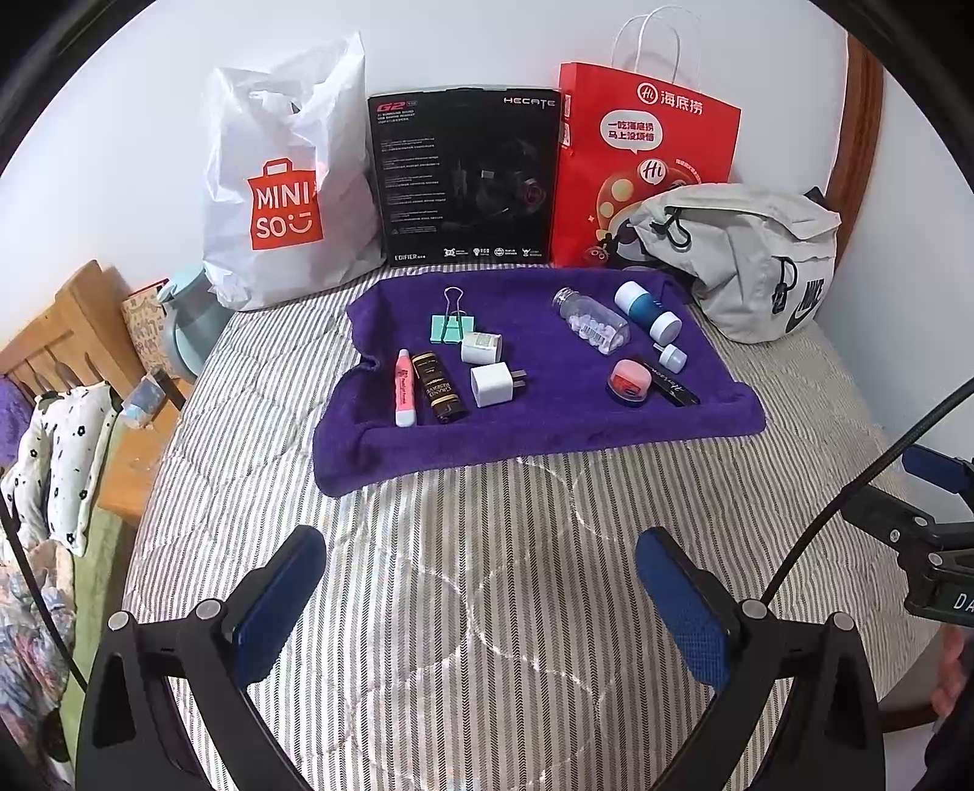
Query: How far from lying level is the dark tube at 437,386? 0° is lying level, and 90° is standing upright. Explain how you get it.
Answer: Ends: upper 420,351; lower 454,421
Axis, lower to upper (right, down, forward): x=-0.41, y=-0.70, z=0.59
Up: x=-0.01, y=-0.66, z=-0.75
Result: 1°
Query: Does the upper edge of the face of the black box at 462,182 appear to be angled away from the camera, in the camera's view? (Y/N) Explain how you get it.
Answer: Normal (right, down, forward): x=0.04, y=0.75, z=-0.66
Result: N
